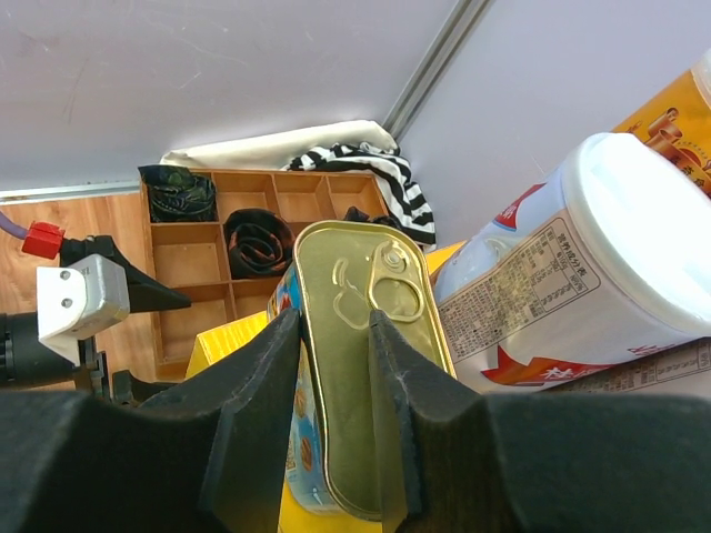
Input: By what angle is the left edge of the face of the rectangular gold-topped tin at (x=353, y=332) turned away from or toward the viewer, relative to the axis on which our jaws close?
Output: 22 deg toward
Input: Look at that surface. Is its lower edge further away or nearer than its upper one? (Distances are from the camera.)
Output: nearer
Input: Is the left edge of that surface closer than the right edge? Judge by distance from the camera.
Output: yep
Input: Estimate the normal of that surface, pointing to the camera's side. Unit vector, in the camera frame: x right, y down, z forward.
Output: [0.38, -0.47, -0.80]
